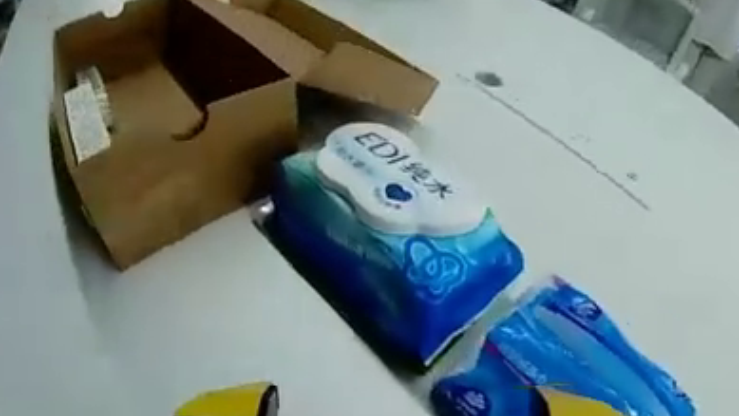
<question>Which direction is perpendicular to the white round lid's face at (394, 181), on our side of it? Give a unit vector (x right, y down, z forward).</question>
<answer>[0.10, -0.75, -0.65]</answer>
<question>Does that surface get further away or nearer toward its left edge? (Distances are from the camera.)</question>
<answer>Nearer.</answer>
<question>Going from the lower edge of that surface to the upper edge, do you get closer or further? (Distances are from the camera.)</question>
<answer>Further.</answer>
